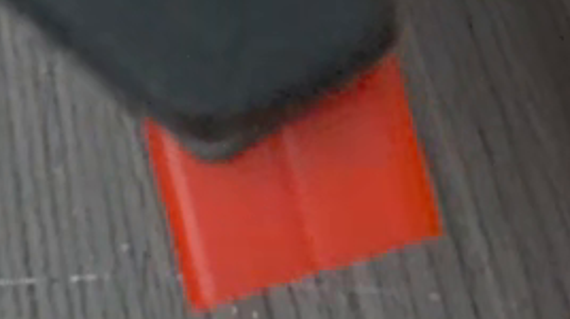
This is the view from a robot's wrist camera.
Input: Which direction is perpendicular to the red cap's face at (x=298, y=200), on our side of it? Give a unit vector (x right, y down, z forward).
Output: (0.07, 0.20, -0.98)
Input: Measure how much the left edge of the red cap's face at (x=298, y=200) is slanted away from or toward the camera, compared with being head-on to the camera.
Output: 4° toward the camera
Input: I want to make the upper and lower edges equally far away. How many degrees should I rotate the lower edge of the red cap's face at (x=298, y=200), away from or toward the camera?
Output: turn it 13° toward the camera
